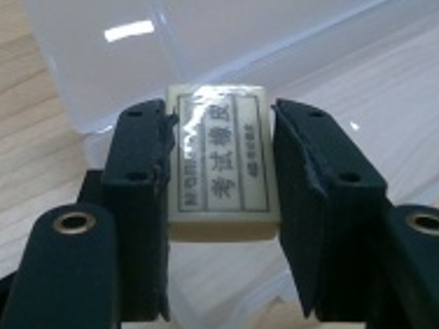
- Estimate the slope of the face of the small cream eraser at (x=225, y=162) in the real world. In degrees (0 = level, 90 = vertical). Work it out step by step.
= Normal (right, down, forward): x=0.11, y=-0.48, z=-0.87
Up: x=0.10, y=-0.55, z=-0.83
Result: 5°
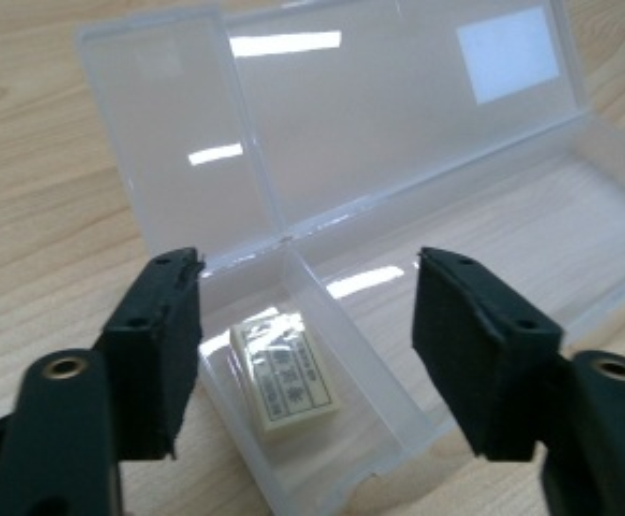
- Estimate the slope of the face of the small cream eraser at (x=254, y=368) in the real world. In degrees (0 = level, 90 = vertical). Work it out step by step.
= Normal (right, down, forward): x=0.17, y=-0.63, z=-0.76
Up: x=0.18, y=-0.60, z=-0.78
Result: 3°
